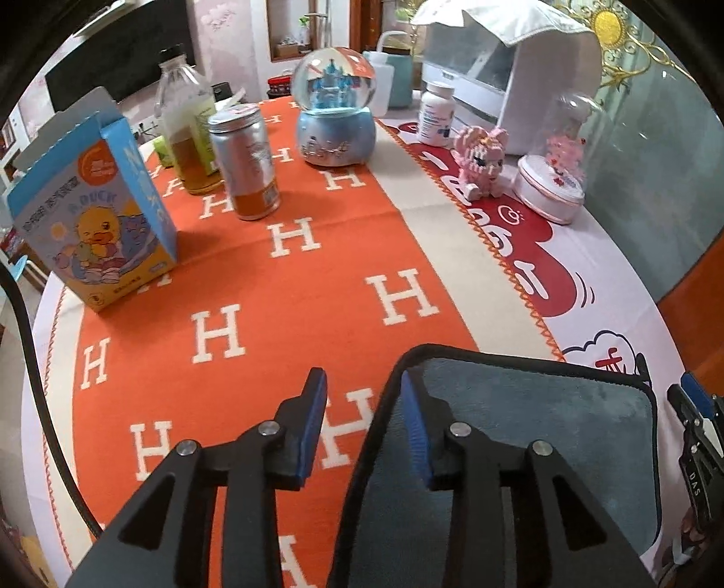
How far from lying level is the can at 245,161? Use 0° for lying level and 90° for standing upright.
86 degrees
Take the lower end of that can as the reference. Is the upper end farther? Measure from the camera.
no
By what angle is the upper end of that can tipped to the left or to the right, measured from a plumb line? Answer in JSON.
{"direction": "left", "degrees": 1}
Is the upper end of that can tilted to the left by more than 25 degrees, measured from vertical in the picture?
no
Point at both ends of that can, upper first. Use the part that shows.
231,104 and 261,218
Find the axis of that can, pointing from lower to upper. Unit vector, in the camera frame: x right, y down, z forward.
(-0.01, -0.60, -0.80)
